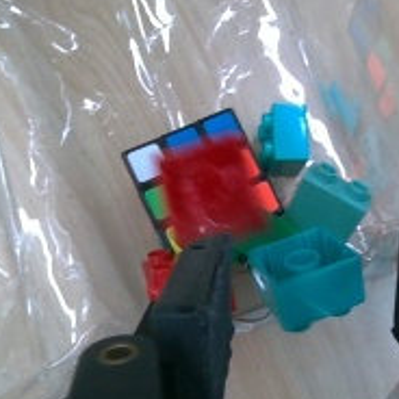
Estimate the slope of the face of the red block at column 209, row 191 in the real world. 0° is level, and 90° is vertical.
3 degrees

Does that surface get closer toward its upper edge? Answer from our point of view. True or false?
false

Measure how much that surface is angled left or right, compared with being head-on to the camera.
2 degrees right

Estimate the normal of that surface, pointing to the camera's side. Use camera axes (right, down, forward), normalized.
[0.01, -0.27, -0.96]

